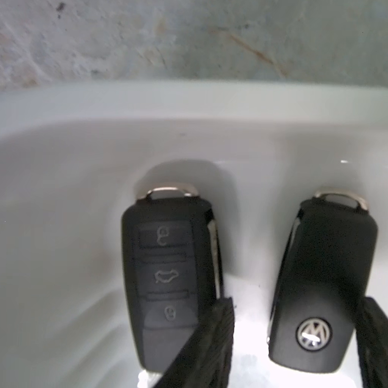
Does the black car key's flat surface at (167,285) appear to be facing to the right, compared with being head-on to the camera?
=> nope
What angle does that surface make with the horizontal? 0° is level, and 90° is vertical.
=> 2°
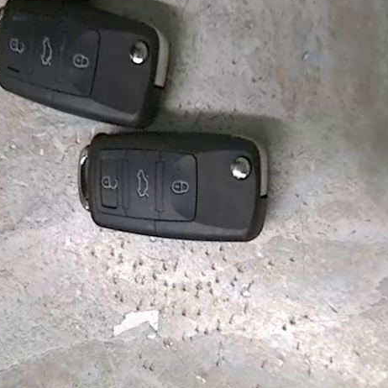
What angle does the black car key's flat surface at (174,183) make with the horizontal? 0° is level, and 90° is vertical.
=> 4°
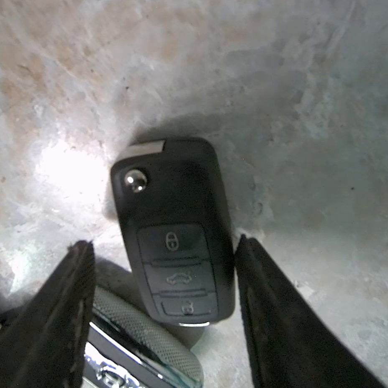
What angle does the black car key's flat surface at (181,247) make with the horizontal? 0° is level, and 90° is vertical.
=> 4°
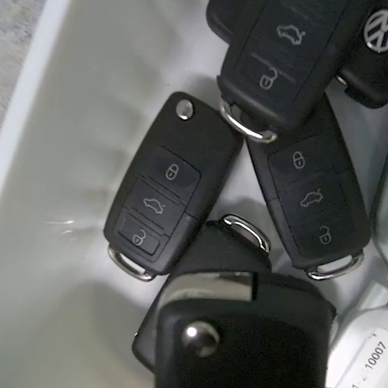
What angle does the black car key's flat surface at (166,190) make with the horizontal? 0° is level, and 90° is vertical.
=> 6°
